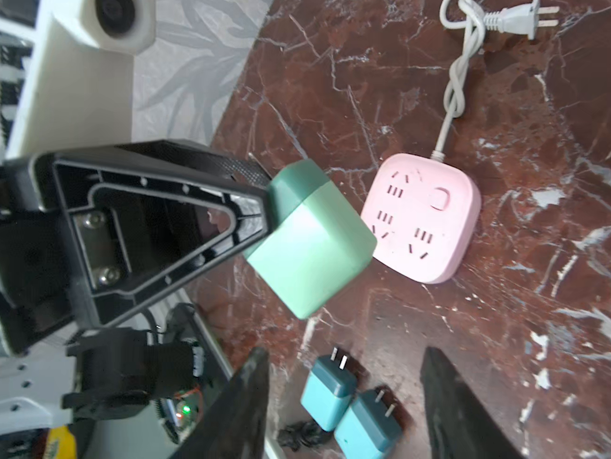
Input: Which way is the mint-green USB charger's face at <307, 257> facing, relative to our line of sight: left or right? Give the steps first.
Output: Normal (right, down, forward): x=-0.36, y=0.34, z=-0.87
Result: Left
